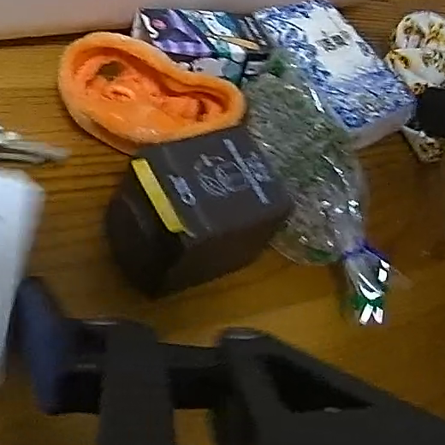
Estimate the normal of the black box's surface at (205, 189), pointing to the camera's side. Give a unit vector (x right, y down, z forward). x=0.38, y=-0.52, z=-0.77
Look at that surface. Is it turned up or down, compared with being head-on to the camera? up
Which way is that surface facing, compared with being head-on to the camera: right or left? right
